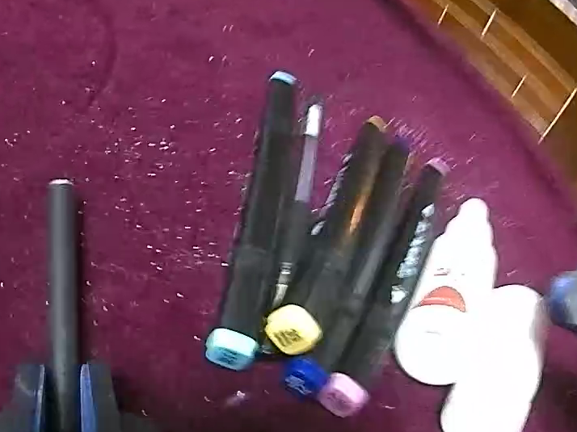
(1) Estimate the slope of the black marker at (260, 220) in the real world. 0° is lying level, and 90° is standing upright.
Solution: 2 degrees.
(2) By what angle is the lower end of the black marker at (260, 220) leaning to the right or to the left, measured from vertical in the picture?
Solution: Left by 12 degrees.
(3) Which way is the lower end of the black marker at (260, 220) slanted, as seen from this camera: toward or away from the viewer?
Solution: Toward.
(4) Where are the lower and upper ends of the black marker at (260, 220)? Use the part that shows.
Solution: (224, 367) and (284, 72)
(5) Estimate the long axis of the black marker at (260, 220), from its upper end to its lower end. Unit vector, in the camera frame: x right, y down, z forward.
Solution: (-0.11, 0.67, -0.73)
